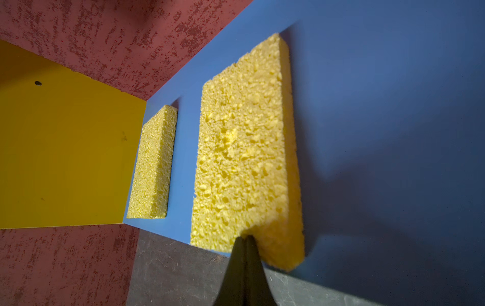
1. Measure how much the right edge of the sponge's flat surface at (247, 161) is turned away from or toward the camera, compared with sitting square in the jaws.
Toward by 41 degrees
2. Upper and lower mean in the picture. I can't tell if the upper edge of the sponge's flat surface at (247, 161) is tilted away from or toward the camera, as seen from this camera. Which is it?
Away
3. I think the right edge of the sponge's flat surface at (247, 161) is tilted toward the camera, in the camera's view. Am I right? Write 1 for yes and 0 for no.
1
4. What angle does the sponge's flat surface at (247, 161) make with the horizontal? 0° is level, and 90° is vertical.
2 degrees
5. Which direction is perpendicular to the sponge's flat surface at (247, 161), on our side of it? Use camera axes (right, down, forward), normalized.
(-0.65, -0.21, -0.73)
